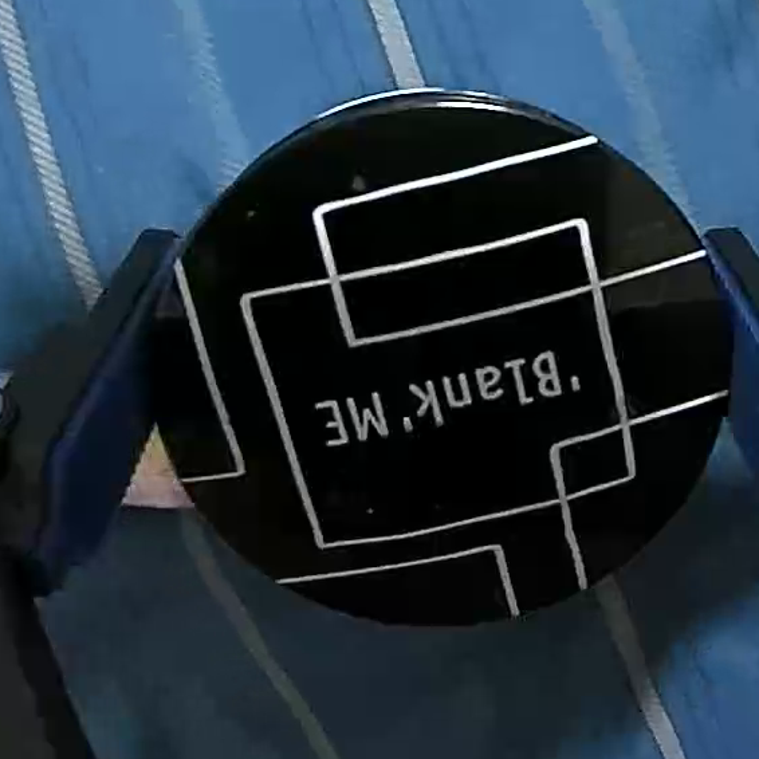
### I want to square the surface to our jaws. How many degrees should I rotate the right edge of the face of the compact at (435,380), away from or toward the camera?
Turn it 1° toward the camera

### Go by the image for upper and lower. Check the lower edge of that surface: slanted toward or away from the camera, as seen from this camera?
Away

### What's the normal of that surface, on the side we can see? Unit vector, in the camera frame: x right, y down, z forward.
(-0.03, 0.34, -0.94)

